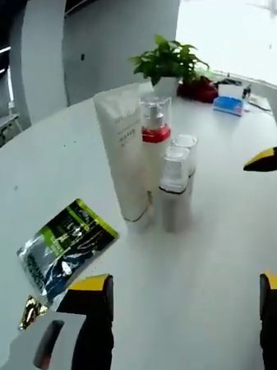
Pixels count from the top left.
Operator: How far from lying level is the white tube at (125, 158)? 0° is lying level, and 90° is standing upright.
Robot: 87°
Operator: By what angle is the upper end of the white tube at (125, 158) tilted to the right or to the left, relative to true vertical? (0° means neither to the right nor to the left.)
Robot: 0°
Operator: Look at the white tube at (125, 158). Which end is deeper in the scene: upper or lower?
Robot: Lower
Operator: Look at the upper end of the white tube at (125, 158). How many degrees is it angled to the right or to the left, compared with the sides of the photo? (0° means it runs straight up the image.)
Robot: 8° left
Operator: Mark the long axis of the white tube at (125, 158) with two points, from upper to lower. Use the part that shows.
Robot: (118, 86) and (138, 230)
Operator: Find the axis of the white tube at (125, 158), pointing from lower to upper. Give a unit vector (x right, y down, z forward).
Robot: [-0.11, -0.79, -0.60]
